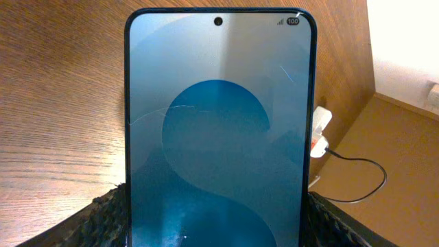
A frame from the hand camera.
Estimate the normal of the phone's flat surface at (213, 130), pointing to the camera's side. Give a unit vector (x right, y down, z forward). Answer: [-0.07, 0.11, -0.99]
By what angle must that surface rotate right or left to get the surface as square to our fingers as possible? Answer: Turn it right by 4 degrees
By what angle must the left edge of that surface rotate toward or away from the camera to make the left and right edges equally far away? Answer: Turn it toward the camera by 5 degrees
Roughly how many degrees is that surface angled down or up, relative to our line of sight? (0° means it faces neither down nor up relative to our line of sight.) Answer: Down by 8 degrees
